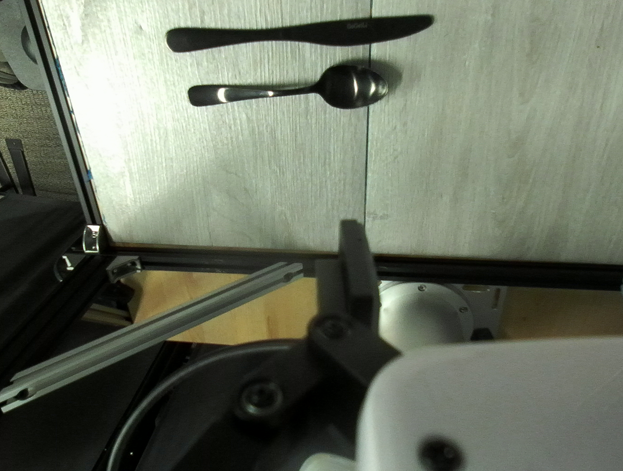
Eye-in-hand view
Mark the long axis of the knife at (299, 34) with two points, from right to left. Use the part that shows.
(432, 27) and (166, 40)
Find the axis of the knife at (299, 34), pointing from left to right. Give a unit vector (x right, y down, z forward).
[0.99, 0.02, -0.15]
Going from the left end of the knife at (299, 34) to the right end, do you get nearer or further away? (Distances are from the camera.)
nearer
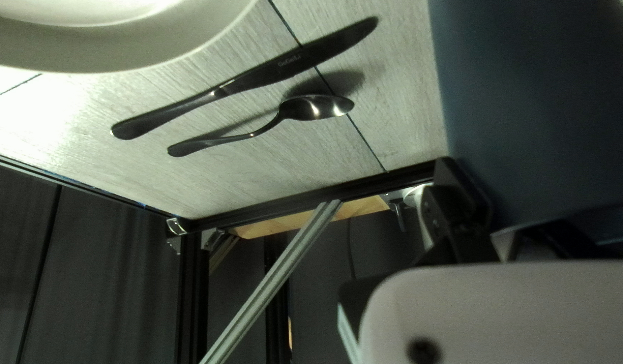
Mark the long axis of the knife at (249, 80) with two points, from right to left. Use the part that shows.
(379, 27) and (113, 135)
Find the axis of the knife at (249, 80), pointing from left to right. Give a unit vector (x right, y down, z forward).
[0.90, -0.24, -0.37]
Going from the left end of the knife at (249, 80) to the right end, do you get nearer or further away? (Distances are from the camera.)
nearer
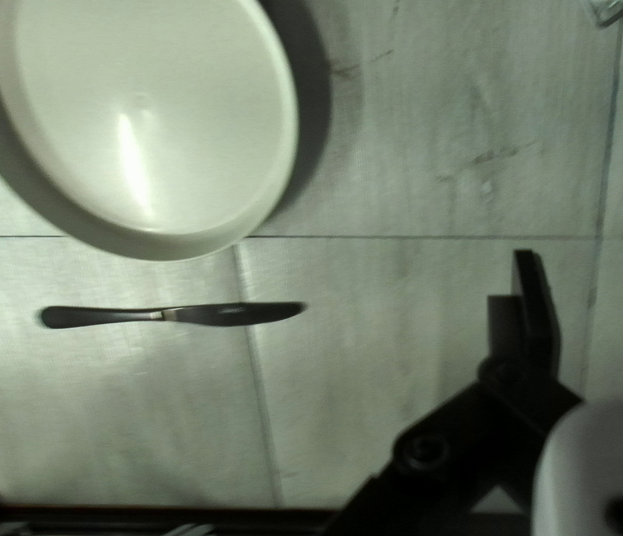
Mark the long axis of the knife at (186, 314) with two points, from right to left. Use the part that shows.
(306, 312) and (39, 317)
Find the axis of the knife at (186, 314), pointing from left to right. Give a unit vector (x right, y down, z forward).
[0.95, -0.02, -0.31]
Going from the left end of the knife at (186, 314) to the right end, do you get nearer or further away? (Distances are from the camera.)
nearer
